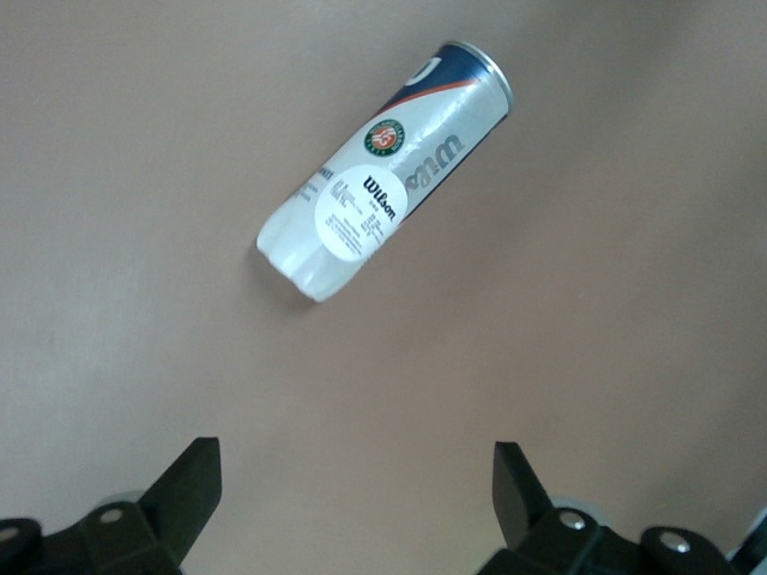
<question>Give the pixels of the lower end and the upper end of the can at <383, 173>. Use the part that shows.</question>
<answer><283, 275> and <492, 60></answer>
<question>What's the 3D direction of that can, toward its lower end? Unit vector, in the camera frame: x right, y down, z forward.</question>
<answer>x=-0.69, y=0.72, z=-0.03</answer>
